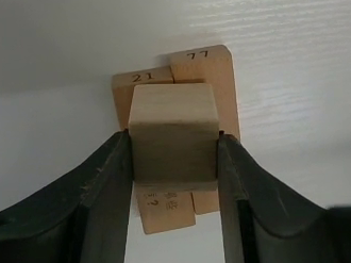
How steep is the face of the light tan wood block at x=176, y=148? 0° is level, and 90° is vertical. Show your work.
Normal (right, down, forward): x=-0.02, y=0.40, z=-0.92
Up: x=0.11, y=0.47, z=-0.87
Result: 9 deg.
